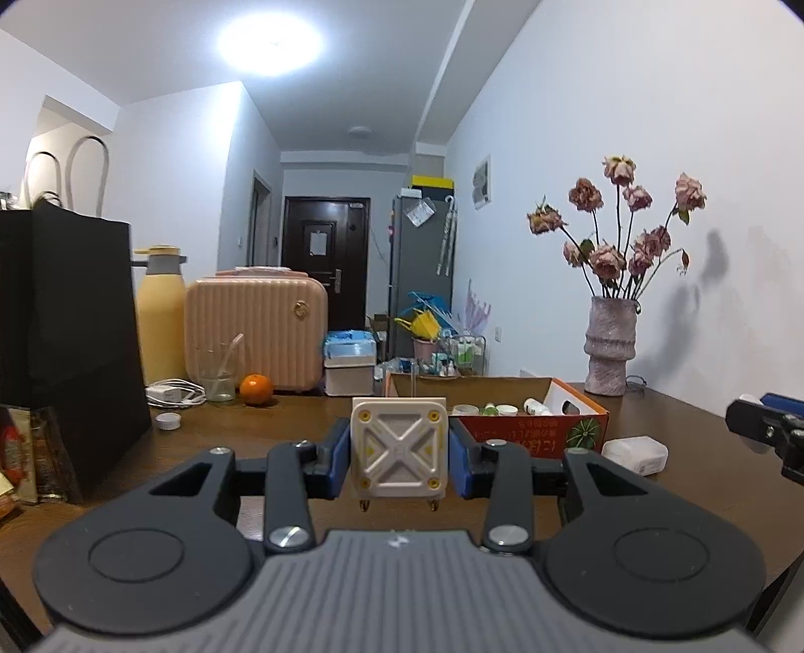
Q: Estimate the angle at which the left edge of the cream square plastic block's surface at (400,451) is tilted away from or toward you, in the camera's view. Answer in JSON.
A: {"direction": "toward", "degrees": 4}
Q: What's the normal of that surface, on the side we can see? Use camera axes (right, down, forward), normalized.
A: [0.07, -0.21, -0.98]
